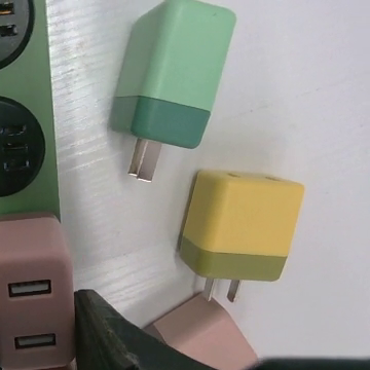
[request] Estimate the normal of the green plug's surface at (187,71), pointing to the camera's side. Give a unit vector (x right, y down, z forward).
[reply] [0.38, 0.17, -0.91]
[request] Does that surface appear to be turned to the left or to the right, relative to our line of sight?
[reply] Right.
